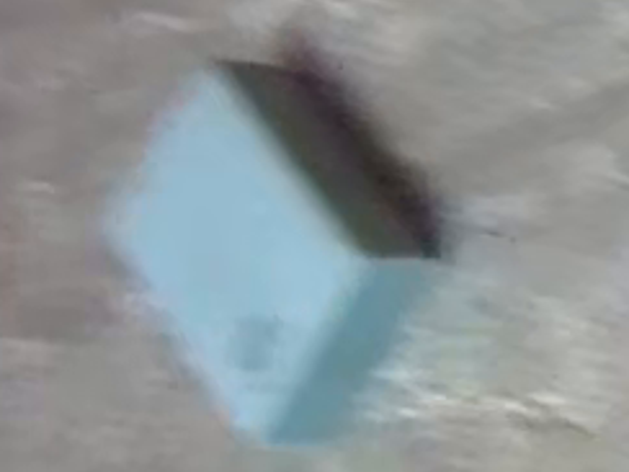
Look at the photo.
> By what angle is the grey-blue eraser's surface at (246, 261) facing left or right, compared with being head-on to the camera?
60° left
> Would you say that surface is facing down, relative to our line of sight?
no
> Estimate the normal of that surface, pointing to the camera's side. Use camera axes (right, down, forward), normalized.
x=-0.86, y=-0.10, z=-0.51
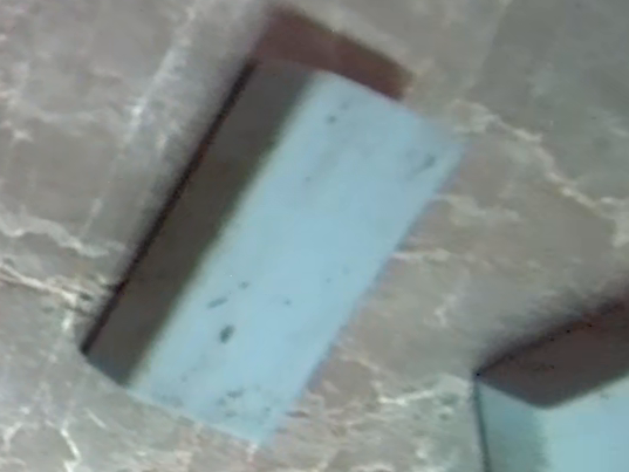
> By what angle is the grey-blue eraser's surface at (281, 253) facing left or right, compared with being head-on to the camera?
47° right
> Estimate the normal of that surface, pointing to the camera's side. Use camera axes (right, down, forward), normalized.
x=0.70, y=0.33, z=-0.64
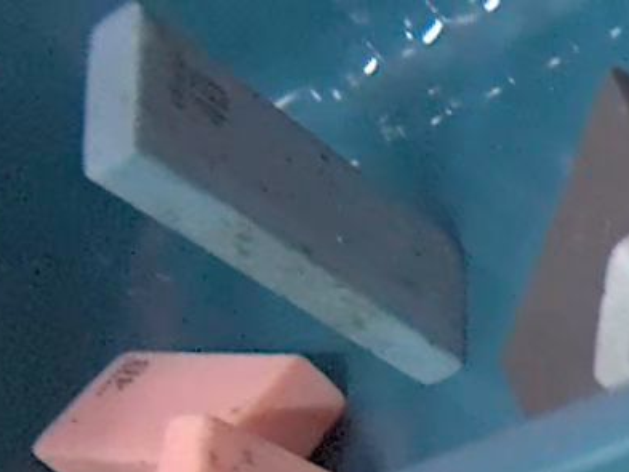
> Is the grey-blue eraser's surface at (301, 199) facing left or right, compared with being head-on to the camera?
right
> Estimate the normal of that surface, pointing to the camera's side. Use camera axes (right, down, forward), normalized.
x=0.60, y=-0.44, z=-0.67
